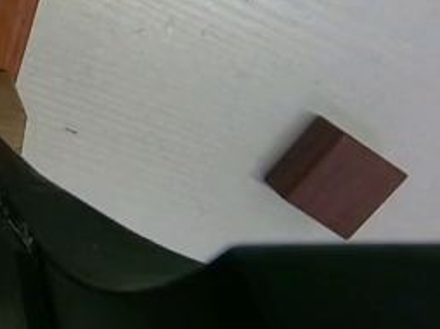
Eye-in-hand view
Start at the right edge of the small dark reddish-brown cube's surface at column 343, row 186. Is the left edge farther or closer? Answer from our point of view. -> Closer.
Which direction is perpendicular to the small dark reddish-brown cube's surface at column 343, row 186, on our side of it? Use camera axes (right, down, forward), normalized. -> [0.34, 0.42, -0.84]
